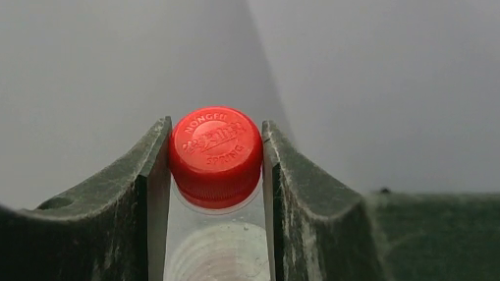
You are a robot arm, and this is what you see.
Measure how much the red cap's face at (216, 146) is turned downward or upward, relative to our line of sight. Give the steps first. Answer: Normal (right, down, forward): [-0.03, -0.48, -0.88]
Result: upward by 28 degrees
